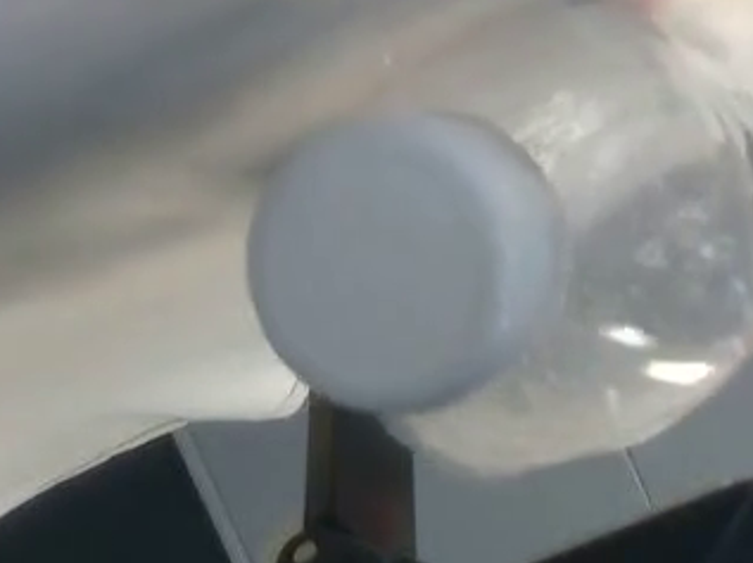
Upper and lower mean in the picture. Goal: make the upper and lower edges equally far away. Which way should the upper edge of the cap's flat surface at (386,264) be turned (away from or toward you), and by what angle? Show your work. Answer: Normal (right, down, forward): (-0.33, 0.10, -0.94)
Result: Turn it 5 degrees away from me.
